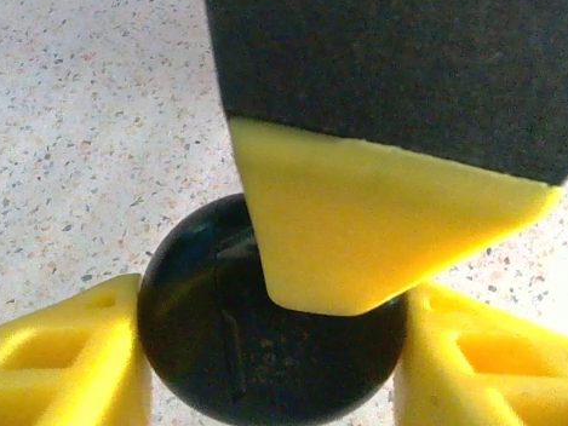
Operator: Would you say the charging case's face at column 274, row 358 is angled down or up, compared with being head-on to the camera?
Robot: Down
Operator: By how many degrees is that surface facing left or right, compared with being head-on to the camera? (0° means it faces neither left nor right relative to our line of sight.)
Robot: Right by 1 deg
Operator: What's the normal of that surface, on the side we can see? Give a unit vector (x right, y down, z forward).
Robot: [0.03, 0.43, -0.90]
